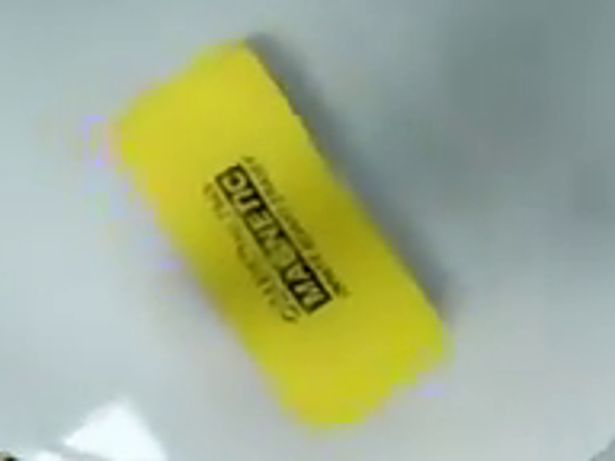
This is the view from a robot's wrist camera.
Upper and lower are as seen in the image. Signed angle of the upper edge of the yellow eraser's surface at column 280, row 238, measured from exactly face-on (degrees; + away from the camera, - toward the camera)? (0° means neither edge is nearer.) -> 4
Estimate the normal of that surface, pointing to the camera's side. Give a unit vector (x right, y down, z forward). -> [0.03, -0.08, -1.00]
